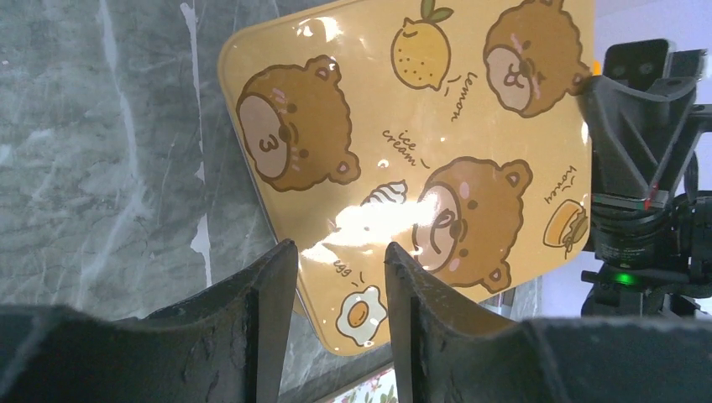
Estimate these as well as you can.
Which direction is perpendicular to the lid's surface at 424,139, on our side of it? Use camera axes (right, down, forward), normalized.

(0.23, 0.32, -0.92)

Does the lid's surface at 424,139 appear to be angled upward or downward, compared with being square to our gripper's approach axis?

Up

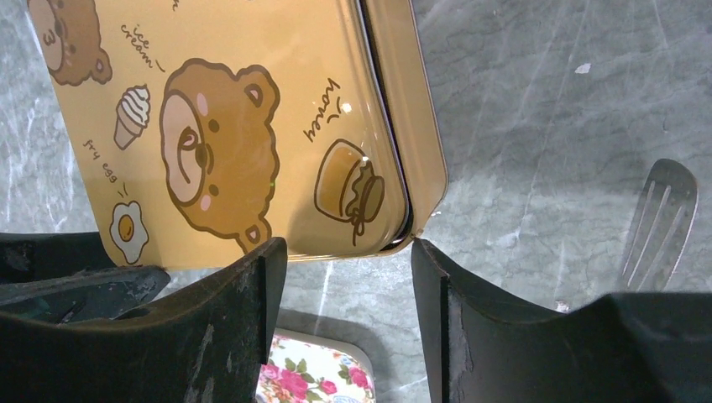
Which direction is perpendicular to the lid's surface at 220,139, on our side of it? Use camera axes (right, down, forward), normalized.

(-0.42, 0.25, -0.87)

